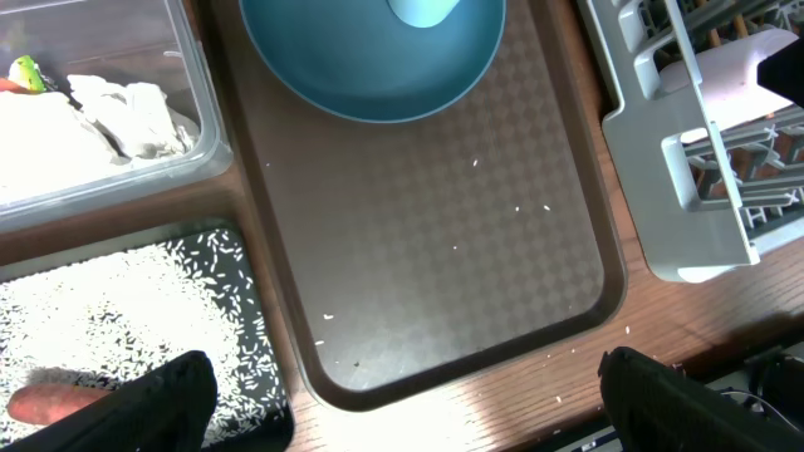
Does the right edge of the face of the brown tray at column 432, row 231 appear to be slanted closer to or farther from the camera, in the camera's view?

Farther from the camera

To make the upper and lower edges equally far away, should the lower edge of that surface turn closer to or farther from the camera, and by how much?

Turn it 1 degree farther from the camera

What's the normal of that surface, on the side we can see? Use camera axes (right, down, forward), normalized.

x=0.16, y=-0.02, z=-0.99

